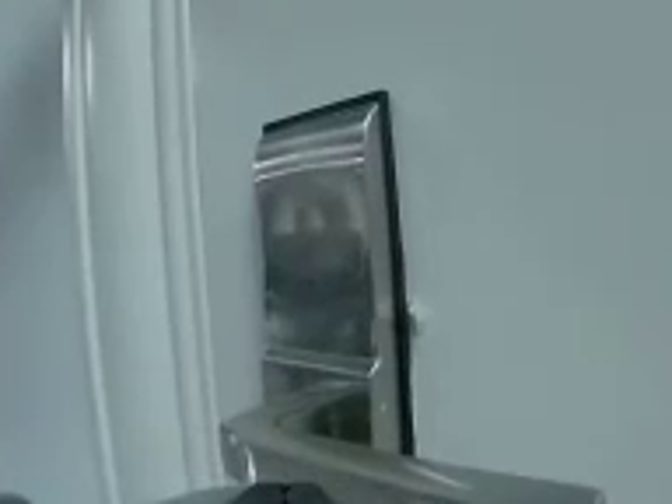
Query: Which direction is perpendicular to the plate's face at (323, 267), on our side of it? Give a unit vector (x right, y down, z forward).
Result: [-0.64, 0.03, -0.77]
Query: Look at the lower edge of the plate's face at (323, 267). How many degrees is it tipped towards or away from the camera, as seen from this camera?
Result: 4° away
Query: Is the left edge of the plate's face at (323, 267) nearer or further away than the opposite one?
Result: further away
